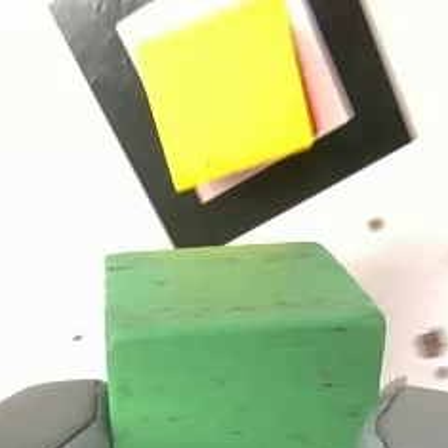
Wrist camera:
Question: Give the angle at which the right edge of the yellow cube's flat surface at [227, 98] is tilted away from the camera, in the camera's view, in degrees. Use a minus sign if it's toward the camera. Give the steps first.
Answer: Normal (right, down, forward): x=0.07, y=0.14, z=-0.99
Result: 4

